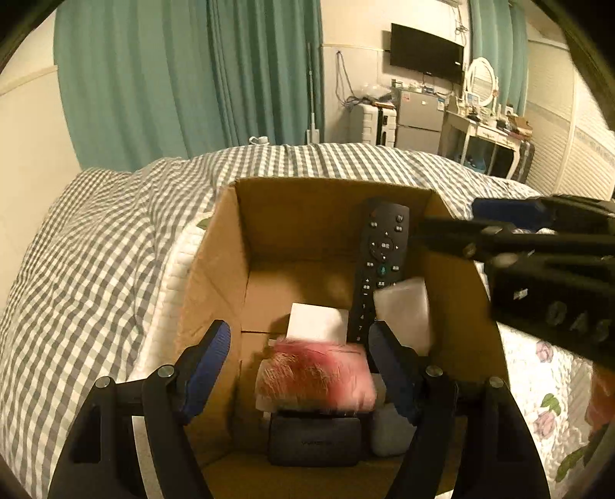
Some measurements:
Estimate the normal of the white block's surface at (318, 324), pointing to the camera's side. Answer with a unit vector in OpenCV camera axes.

x=0.09, y=-0.66, z=-0.75

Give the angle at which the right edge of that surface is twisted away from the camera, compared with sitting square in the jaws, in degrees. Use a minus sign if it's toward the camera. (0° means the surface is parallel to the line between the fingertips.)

2

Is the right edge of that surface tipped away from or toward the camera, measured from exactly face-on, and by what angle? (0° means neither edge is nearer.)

Away by 8°

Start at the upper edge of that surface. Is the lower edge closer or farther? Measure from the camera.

Closer

